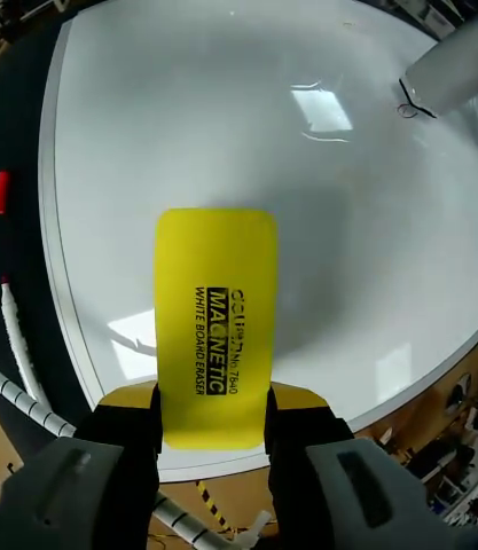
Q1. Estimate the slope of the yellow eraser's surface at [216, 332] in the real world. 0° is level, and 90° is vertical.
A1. 1°

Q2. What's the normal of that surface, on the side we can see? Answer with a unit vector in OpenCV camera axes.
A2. (0.12, -0.02, -0.99)

